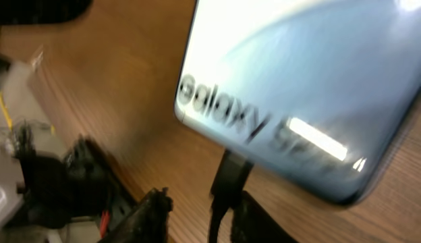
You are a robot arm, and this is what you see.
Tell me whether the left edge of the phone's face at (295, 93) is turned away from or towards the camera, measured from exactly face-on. away from the camera
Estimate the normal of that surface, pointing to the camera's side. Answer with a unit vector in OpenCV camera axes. x=-0.51, y=0.09, z=-0.86
